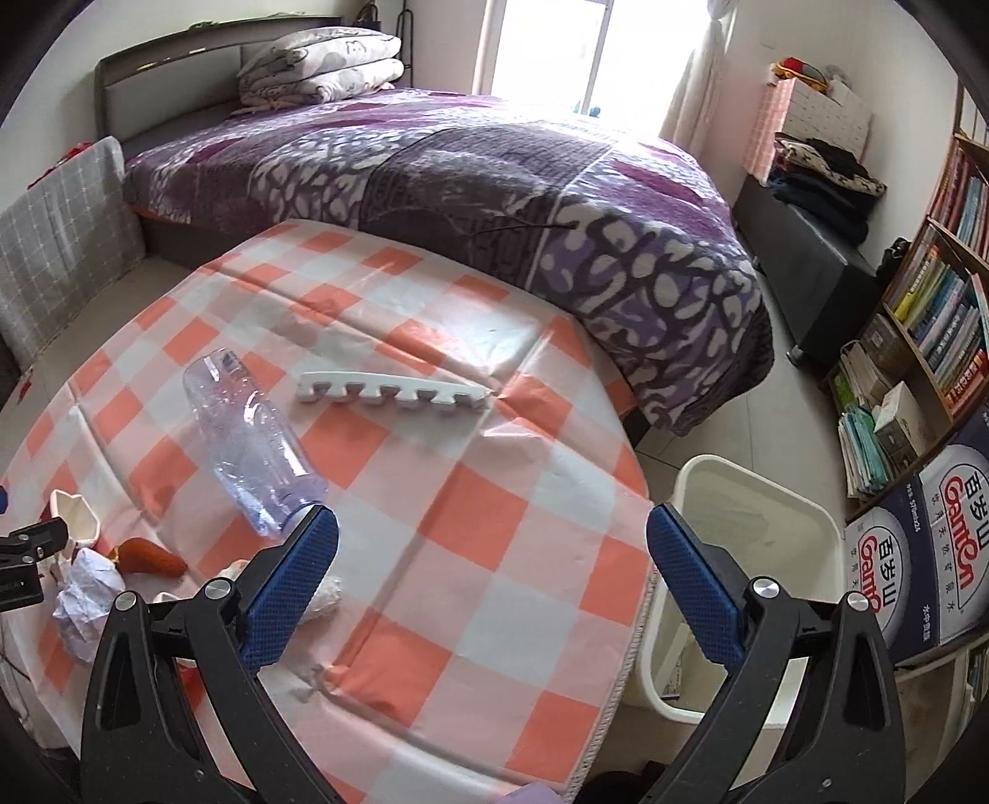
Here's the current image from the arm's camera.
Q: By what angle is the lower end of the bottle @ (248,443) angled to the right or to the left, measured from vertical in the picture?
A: to the right by 28 degrees
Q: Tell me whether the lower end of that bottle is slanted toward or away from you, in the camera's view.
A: toward me
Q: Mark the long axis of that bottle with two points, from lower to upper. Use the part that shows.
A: (299,527) and (207,354)
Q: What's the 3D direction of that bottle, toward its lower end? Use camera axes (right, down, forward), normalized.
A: (0.71, 0.62, -0.34)
